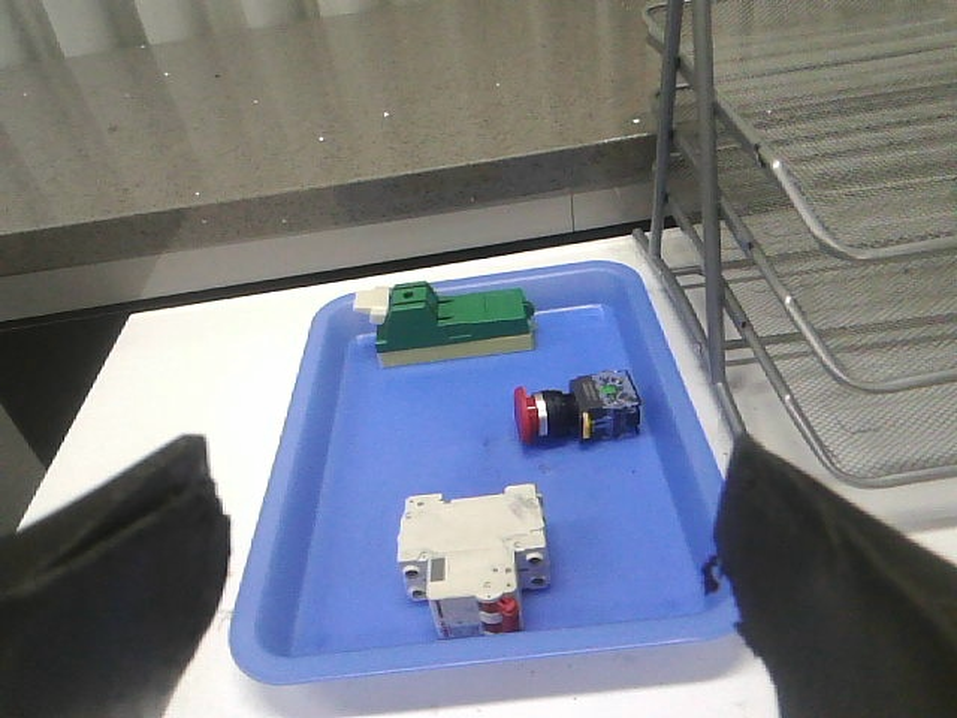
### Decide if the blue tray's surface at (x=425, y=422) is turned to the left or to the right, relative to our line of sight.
left

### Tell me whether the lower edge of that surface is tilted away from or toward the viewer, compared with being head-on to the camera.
toward

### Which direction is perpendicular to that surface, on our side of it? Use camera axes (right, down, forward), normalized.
[-0.14, -0.78, -0.62]

